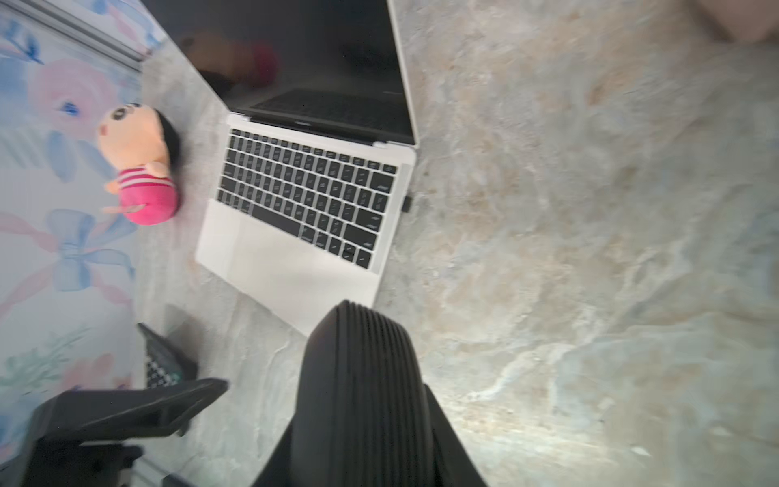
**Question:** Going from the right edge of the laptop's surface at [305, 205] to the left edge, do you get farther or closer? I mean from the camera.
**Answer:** Farther.

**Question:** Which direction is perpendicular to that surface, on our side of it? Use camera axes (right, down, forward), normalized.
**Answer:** (-0.41, -0.04, -0.91)

